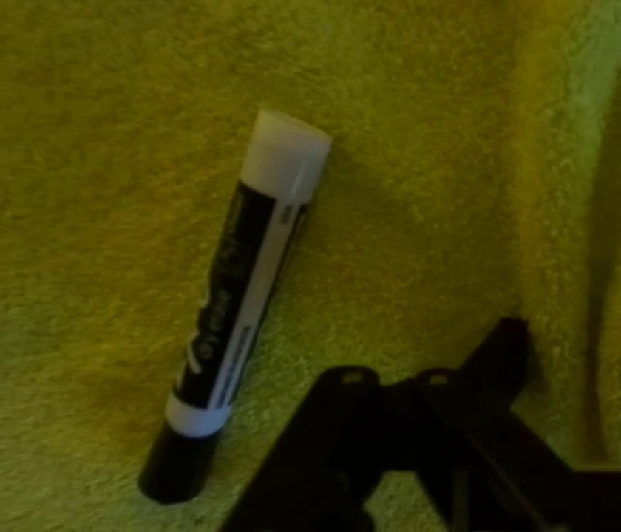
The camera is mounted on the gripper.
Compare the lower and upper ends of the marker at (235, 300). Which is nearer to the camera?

the upper end

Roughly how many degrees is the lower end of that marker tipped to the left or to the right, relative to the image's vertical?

19 degrees to the left

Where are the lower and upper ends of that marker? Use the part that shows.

(164, 503) and (298, 121)

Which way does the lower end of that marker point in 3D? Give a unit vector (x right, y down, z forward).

x=-0.32, y=0.88, z=0.36

